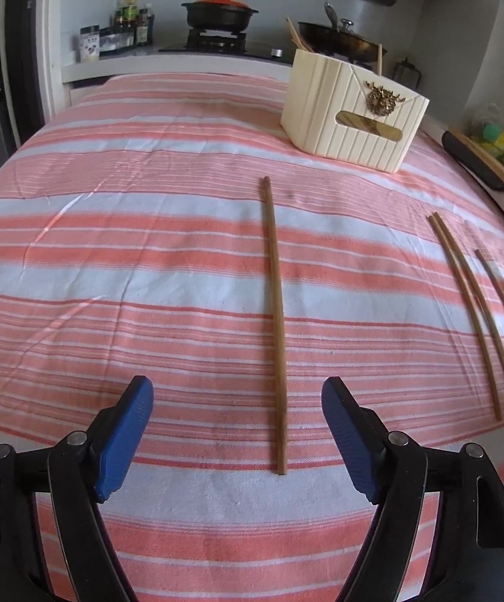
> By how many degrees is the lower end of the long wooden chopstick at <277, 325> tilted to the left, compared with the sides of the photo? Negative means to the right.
-3
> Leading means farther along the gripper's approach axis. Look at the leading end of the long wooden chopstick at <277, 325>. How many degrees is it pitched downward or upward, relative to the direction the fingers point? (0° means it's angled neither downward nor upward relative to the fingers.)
Upward by 40°
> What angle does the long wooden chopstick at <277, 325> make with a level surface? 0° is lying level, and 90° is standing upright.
1°
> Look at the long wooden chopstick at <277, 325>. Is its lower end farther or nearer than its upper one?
Nearer
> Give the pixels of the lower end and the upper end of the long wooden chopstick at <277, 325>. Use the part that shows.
<282, 474> and <265, 176>
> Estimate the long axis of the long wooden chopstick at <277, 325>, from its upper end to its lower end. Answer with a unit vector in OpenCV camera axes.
x=0.01, y=0.81, z=-0.59
